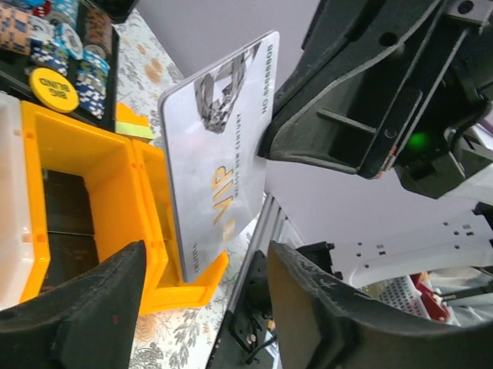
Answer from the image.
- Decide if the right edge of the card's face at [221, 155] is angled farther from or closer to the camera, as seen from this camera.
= Farther from the camera
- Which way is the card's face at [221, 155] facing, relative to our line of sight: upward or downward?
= Downward
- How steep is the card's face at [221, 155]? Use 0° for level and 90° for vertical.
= 50°
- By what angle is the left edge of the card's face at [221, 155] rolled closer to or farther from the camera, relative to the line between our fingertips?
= Closer to the camera by 51°
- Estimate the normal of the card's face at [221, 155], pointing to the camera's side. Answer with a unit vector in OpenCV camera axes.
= (0.81, 0.42, -0.40)
